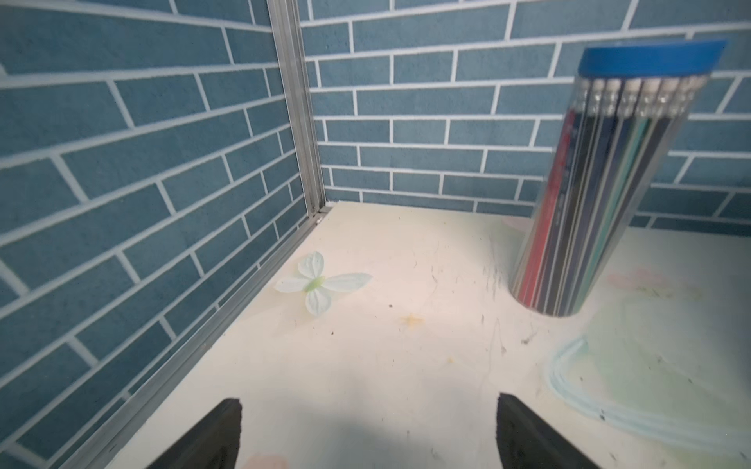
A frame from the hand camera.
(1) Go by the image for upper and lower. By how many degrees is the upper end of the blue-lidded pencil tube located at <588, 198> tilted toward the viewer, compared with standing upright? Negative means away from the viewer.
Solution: -1
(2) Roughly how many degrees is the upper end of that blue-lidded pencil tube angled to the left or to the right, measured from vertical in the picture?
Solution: 24° to the right
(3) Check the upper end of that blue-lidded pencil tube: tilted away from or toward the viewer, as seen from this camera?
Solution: Toward the viewer
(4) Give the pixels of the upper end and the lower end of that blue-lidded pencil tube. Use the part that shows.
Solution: <657, 42> and <538, 312>
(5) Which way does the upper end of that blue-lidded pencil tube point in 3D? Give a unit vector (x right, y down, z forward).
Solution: x=-0.03, y=-0.86, z=-0.52
